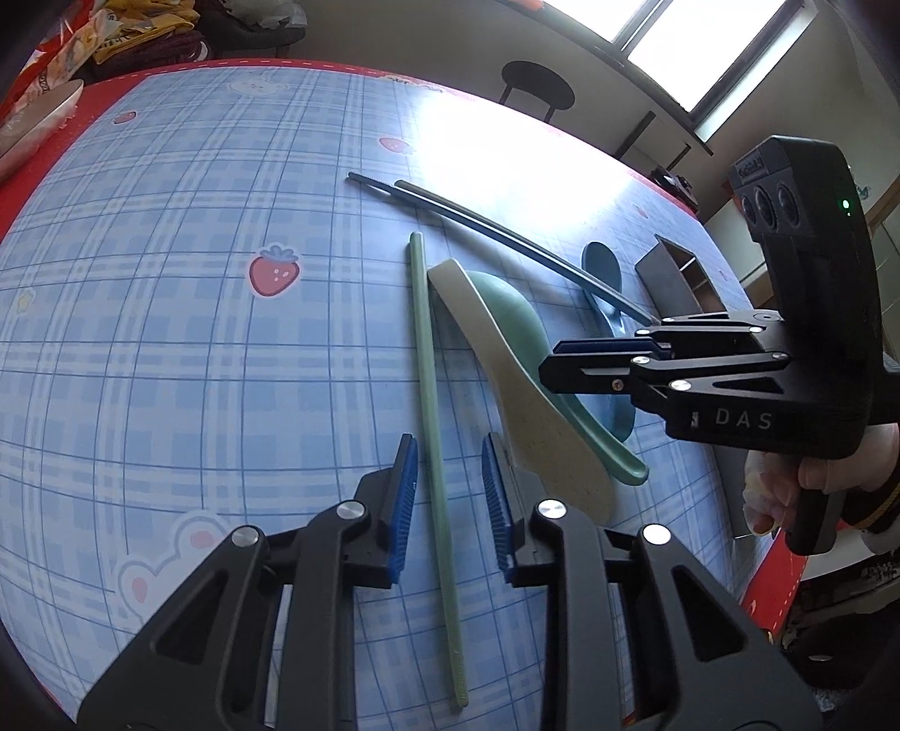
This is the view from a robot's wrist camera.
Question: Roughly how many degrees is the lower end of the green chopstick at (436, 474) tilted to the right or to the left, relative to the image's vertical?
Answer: Right by 6°.

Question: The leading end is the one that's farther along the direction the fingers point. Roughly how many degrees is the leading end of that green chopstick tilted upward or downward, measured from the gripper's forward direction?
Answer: Up by 50°.

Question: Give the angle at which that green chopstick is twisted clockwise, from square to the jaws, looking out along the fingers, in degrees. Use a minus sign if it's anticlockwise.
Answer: -8

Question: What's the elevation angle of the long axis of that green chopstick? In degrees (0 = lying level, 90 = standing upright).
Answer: 1°.

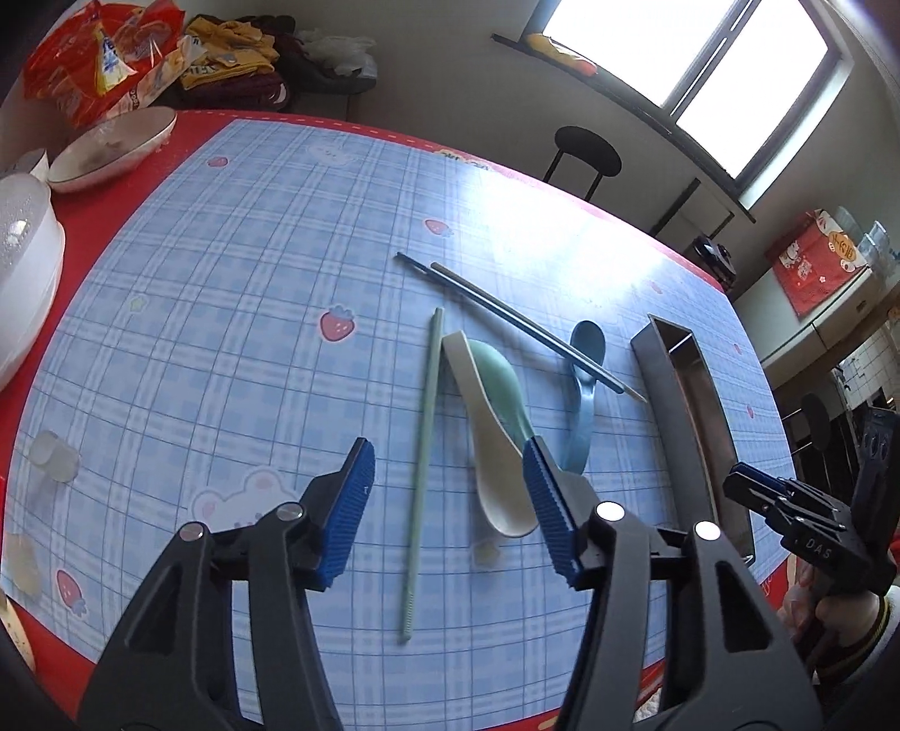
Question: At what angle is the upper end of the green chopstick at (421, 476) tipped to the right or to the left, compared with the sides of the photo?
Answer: Right by 6°.

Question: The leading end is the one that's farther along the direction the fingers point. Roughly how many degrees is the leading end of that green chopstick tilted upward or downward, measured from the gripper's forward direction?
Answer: Up by 42°.

